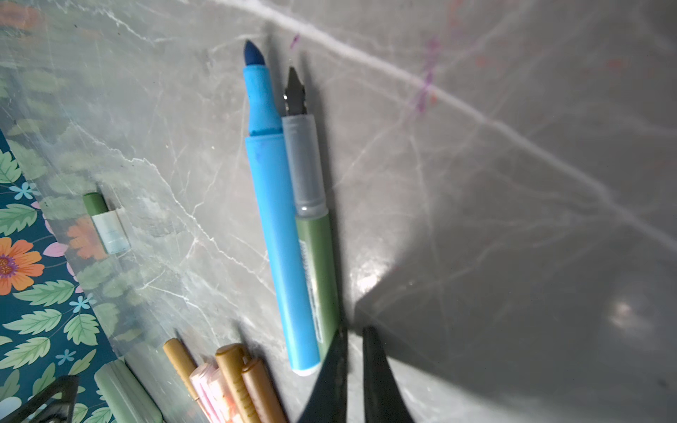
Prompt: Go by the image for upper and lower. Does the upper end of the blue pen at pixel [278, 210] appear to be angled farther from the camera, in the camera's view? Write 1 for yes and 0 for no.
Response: 0

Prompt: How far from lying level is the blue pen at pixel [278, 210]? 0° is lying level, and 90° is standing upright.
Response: 2 degrees.

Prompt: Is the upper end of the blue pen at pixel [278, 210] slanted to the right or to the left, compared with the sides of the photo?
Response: To the left.

